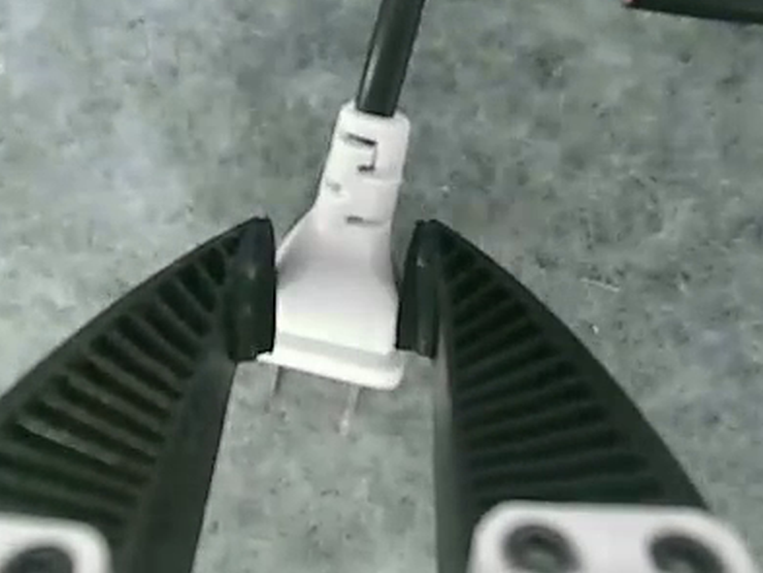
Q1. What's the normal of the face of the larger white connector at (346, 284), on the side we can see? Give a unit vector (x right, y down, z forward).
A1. x=-0.02, y=0.43, z=-0.90

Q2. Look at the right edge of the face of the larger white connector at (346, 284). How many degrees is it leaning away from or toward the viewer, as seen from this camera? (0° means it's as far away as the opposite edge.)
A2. 4 deg toward.

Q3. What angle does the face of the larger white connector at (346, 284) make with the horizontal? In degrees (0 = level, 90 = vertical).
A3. 3 deg.

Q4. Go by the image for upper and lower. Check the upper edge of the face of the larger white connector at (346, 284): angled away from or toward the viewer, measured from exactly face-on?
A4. Toward.

